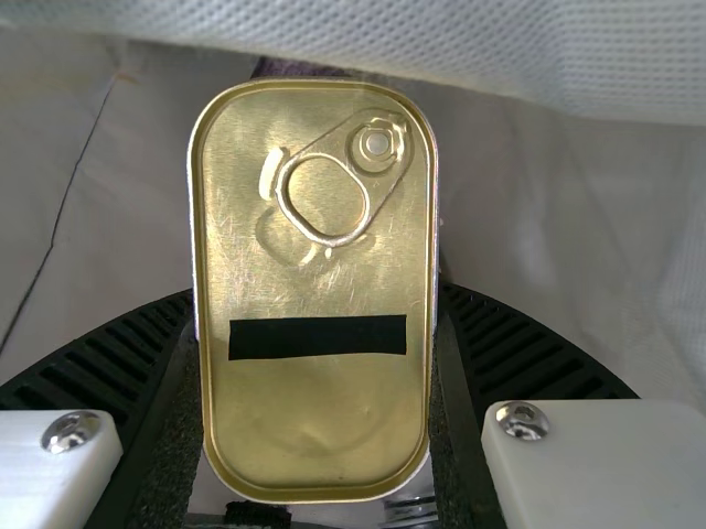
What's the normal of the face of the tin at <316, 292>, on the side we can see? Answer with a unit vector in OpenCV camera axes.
x=0.06, y=0.11, z=-0.99
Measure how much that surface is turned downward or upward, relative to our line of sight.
down by 10°
